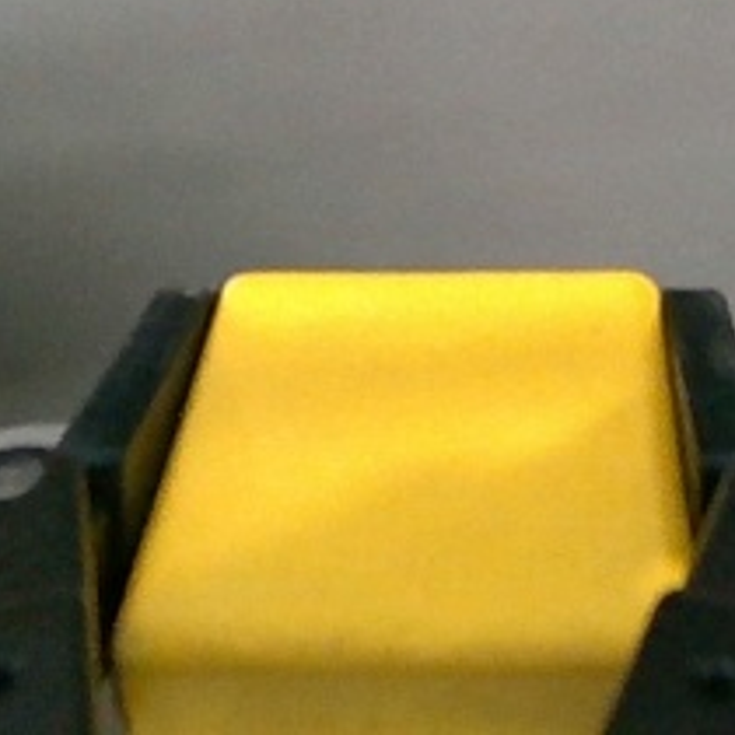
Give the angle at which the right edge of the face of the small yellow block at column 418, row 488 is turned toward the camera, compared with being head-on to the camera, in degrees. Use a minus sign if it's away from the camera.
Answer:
4
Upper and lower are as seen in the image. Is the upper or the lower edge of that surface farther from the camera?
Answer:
The upper edge.
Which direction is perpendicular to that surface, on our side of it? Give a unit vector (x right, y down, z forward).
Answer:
(-0.07, -0.75, -0.66)
